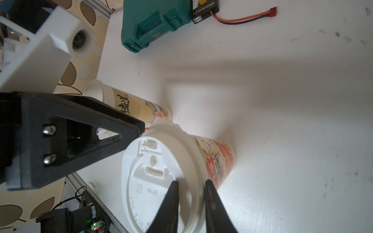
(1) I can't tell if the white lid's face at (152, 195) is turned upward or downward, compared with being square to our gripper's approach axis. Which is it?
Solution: up
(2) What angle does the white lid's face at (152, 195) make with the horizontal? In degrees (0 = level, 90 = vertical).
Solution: 5°
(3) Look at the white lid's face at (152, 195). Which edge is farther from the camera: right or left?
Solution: left
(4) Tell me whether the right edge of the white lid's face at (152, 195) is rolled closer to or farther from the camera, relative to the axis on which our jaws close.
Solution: closer
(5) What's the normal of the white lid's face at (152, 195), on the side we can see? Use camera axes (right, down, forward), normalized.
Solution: (-0.51, -0.05, -0.86)
